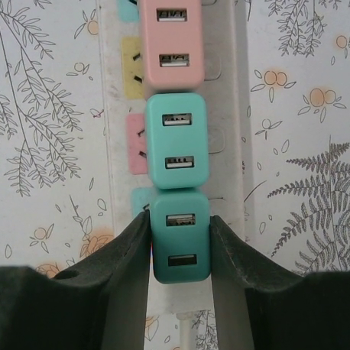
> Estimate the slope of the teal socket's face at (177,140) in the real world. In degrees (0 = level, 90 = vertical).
2 deg
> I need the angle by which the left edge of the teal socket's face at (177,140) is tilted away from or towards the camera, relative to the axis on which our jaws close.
6 deg towards
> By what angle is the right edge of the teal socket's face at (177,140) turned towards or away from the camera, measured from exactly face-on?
5 deg away
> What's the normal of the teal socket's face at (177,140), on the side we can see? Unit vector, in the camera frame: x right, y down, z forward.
(0.07, 0.09, -0.99)
